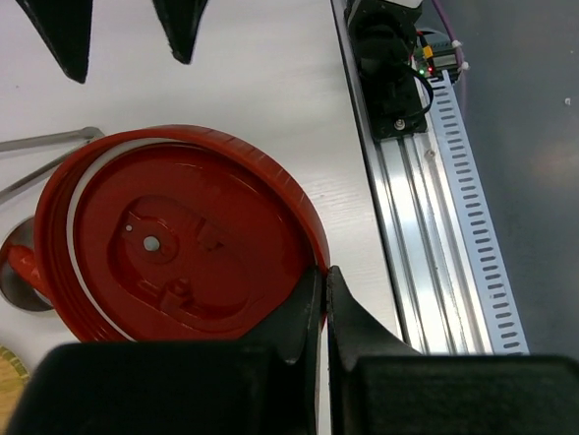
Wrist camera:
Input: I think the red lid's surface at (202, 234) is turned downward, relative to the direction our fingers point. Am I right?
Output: No.
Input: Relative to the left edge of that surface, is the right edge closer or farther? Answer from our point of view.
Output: Closer.
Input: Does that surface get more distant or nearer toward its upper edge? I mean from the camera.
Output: Nearer.
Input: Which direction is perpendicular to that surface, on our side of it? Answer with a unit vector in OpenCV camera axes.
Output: (-0.22, 0.40, -0.89)
